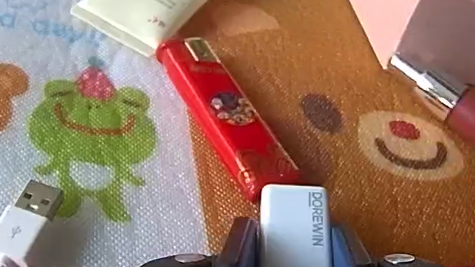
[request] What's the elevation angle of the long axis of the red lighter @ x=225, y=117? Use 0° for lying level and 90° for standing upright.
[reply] 1°.
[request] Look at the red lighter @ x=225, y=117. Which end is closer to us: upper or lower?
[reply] Lower.
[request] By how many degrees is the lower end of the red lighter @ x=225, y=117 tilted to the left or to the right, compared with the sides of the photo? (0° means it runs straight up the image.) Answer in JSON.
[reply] {"direction": "right", "degrees": 34}
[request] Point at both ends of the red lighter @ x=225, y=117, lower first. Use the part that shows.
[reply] x=280, y=197 and x=171, y=37
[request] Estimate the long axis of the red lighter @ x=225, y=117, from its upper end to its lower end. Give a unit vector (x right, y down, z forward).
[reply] [0.48, 0.70, -0.53]
